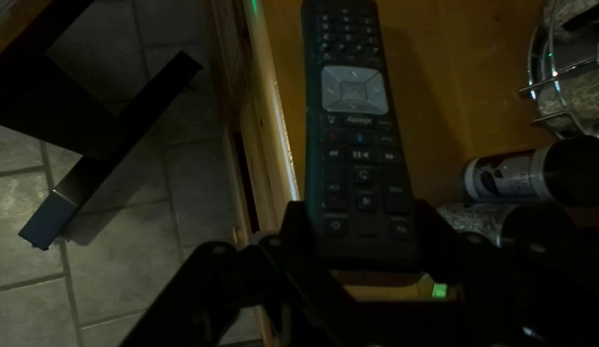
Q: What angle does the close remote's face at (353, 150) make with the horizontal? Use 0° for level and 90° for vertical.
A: 28°.
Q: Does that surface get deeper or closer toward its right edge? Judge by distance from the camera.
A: Deeper.
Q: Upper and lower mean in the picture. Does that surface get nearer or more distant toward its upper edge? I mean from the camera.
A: More distant.
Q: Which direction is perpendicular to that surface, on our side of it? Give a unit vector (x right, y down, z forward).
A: (0.08, -0.51, -0.85)
